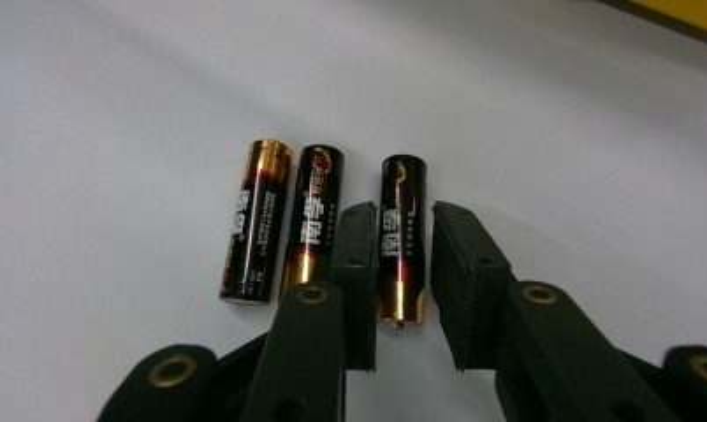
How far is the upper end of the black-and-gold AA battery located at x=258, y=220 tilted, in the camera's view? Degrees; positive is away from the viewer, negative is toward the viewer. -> 16
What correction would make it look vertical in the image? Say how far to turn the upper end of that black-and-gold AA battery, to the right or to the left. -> turn it 10° to the left
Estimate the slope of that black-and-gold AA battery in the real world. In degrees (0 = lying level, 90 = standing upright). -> 2°
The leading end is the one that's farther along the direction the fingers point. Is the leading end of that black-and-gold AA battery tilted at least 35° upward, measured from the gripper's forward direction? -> yep
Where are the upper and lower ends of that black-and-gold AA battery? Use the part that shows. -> x=273, y=139 and x=243, y=304
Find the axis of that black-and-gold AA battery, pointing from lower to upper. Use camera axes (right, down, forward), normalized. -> [0.10, -0.94, 0.31]
